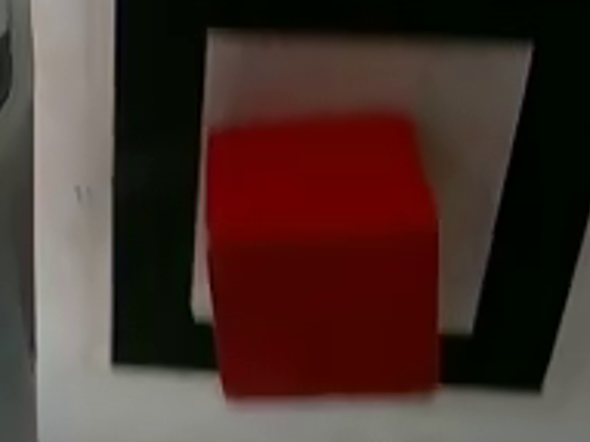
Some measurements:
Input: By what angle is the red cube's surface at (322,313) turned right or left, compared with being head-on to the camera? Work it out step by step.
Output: Normal (right, down, forward): (0.07, 0.57, -0.82)
Result: 6 degrees right
